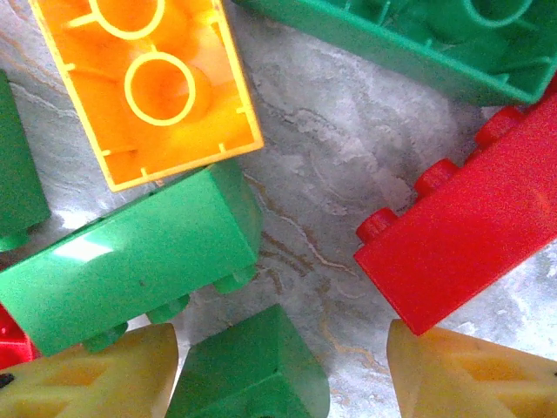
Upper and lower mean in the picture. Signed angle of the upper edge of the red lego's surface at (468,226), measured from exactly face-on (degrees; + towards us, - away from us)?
-3
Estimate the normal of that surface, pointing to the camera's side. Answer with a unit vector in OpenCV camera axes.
(-0.29, -0.11, -0.95)
